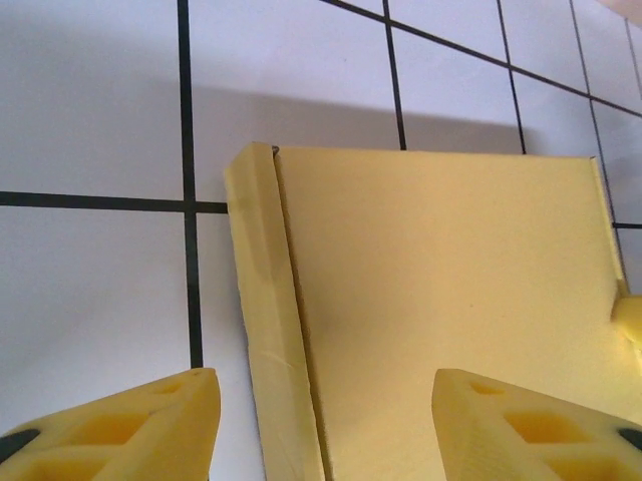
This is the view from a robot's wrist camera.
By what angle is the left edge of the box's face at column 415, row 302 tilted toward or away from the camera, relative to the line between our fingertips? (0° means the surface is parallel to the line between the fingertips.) 30° toward
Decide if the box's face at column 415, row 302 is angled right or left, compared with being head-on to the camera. Right
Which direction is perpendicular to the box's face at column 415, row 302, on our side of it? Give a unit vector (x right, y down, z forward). x=0.50, y=-0.17, z=-0.85
